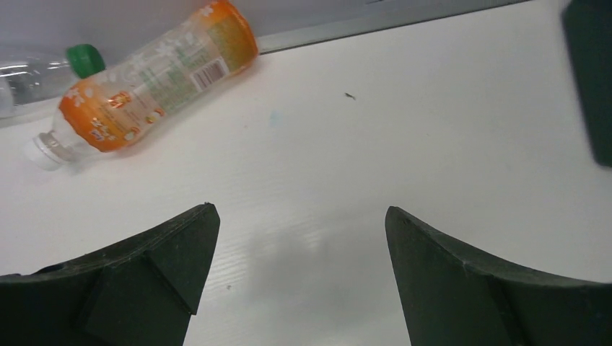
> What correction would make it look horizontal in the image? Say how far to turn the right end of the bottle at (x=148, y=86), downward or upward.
Turn it 33 degrees down
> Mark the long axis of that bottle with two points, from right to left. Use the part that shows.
(x=247, y=22) and (x=34, y=162)
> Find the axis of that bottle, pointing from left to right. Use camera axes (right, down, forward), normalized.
[0.79, -0.60, 0.14]
